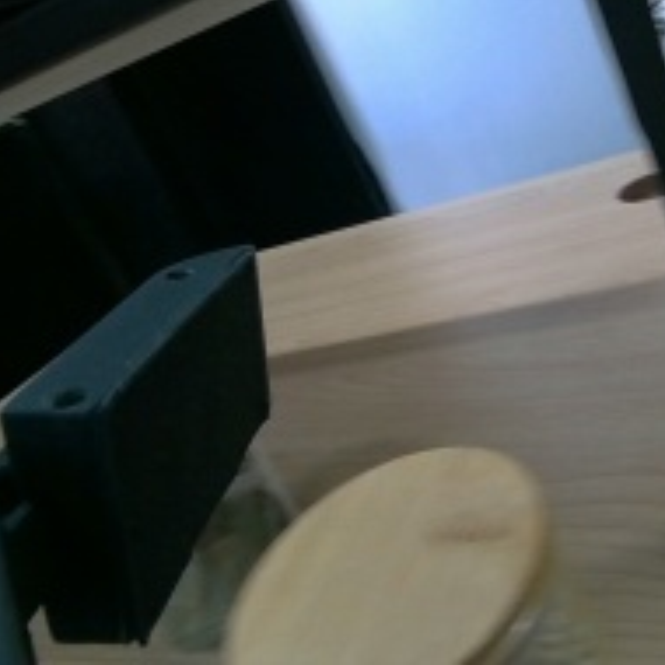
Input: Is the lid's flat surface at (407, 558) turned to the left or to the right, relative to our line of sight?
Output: to the left
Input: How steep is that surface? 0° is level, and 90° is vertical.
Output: 0°
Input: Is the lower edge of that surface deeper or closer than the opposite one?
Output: closer
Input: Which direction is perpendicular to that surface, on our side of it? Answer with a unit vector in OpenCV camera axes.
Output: [-0.44, -0.82, -0.36]
